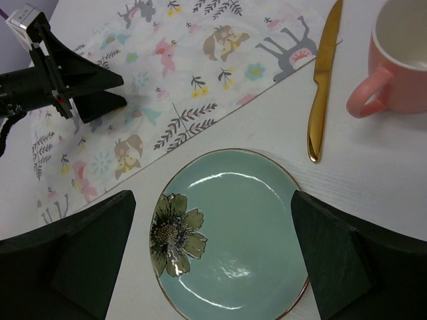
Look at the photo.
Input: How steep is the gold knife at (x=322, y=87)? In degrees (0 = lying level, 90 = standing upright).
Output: 1 deg
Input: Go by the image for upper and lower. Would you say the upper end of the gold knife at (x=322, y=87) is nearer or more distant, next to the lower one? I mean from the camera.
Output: More distant
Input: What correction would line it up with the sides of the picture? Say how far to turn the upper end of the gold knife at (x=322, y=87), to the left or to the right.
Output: Turn it 8 deg to the left
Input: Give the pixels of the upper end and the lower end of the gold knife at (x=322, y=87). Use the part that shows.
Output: (x=335, y=0) and (x=310, y=161)
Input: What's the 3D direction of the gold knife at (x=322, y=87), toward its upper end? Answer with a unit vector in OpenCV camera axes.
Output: x=0.22, y=-0.96, z=0.18
